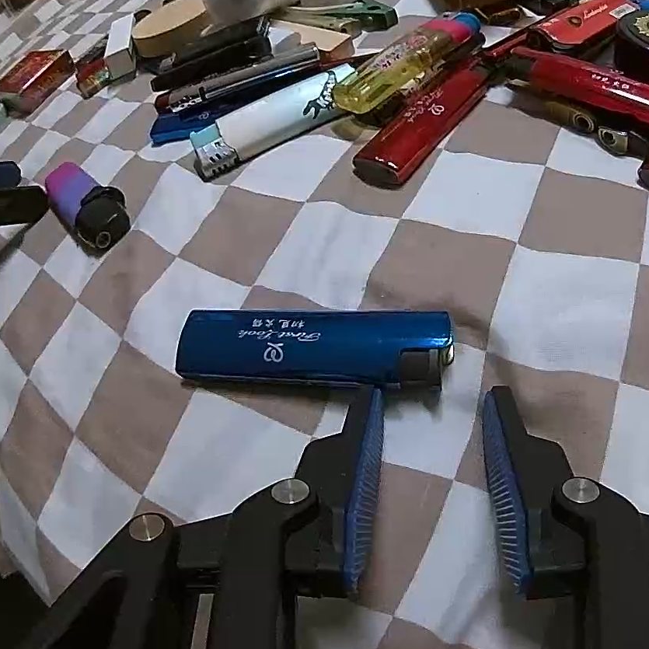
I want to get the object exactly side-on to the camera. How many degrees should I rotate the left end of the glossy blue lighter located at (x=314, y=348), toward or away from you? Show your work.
Ends: left (x=176, y=343); right (x=453, y=350)
Axis, right to left (right, down, forward): x=-0.94, y=0.00, z=0.34
Result: Turn it 23 degrees toward me.
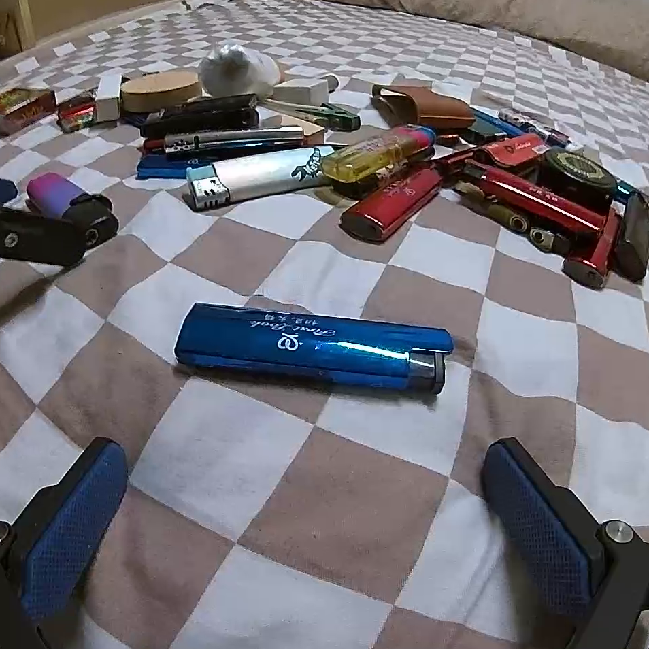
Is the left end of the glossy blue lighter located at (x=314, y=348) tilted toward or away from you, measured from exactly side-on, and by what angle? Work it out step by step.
Ends: left (x=177, y=331); right (x=451, y=363)
Axis, right to left (right, down, forward): x=-0.99, y=-0.11, z=0.05
Result: 4 degrees away.
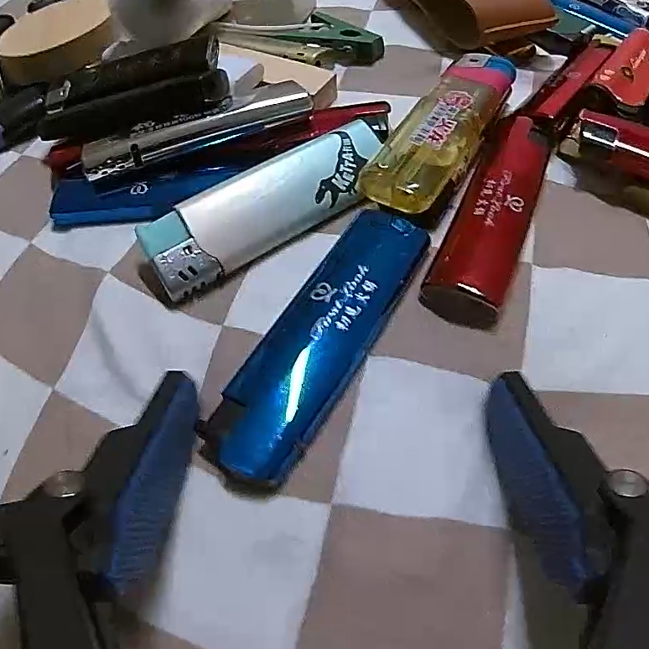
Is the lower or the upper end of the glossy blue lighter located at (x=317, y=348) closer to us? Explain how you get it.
Ends: upper (x=406, y=218); lower (x=226, y=476)
Axis, lower to upper (right, down, forward): x=0.52, y=-0.73, z=0.44
Result: Lower.
